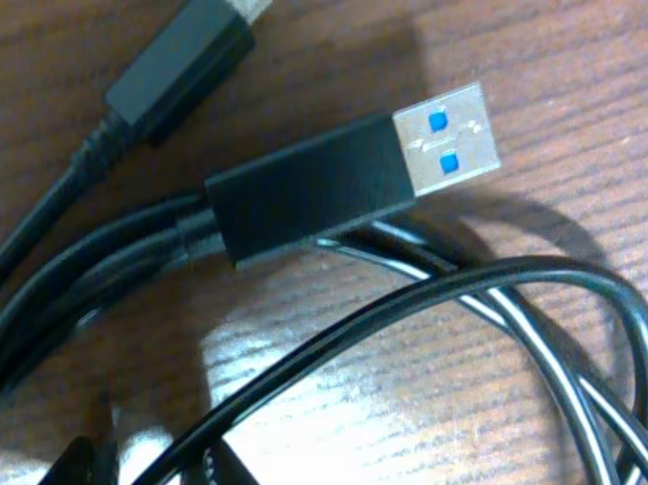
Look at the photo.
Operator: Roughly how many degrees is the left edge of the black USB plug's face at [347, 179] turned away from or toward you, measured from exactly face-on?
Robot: toward me by 18 deg
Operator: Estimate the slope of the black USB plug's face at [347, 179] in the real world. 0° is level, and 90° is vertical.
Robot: 7 deg
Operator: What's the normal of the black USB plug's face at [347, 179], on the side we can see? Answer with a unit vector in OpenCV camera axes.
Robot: [0.27, 0.13, -0.95]
